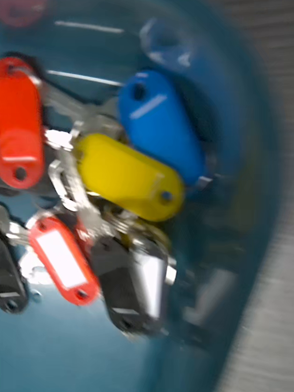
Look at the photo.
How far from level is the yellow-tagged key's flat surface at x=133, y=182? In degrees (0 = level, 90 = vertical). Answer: 4 degrees.
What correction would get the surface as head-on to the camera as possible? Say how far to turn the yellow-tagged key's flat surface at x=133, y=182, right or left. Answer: Turn it right by 7 degrees.
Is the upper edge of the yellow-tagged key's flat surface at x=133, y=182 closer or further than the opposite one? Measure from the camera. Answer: Closer.
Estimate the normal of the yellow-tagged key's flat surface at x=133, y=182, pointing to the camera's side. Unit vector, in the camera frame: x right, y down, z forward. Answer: x=-0.08, y=0.28, z=-0.96
